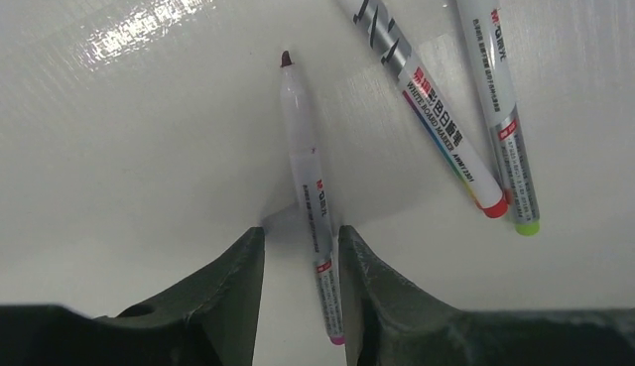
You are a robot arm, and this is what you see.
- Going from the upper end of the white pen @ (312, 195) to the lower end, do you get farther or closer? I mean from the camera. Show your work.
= Ends: lower (338, 345); upper (286, 51)
Axis, upper to lower (right, down, forward): (0.15, 0.87, 0.47)
Result: farther
